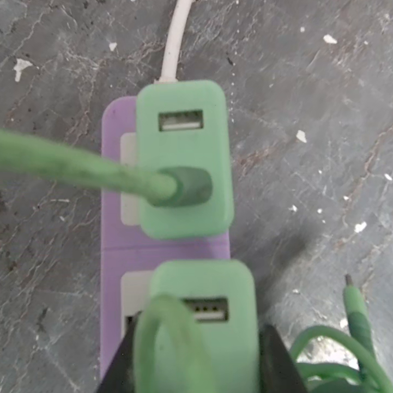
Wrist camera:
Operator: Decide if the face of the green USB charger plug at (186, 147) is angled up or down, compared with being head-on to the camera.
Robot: up
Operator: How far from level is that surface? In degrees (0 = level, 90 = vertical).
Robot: 5°
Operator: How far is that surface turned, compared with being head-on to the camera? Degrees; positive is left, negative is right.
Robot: 2
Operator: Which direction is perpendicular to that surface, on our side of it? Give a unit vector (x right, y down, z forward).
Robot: x=0.00, y=-0.13, z=-0.99
